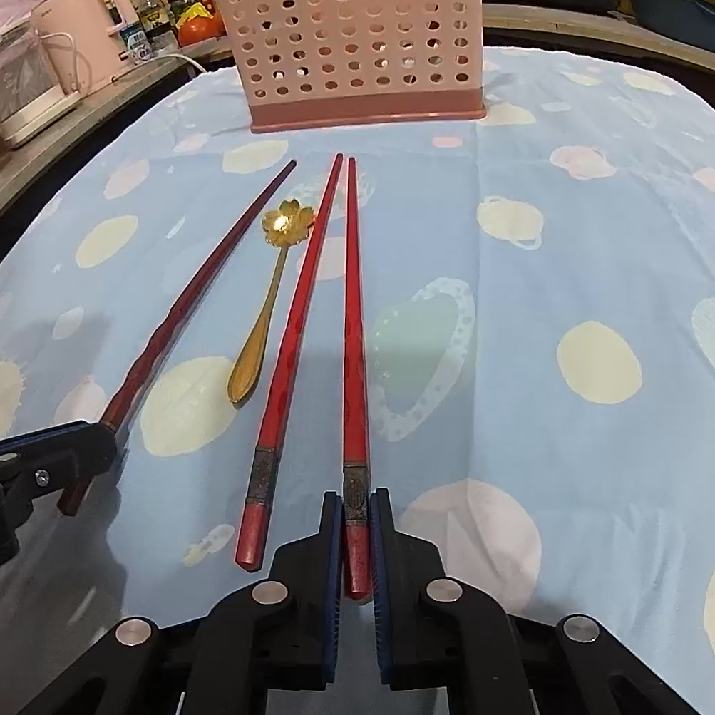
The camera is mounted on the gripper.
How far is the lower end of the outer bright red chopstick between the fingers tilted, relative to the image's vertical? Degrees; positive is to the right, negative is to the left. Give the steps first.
Ends: lower [359, 601]; upper [351, 158]
Result: 1
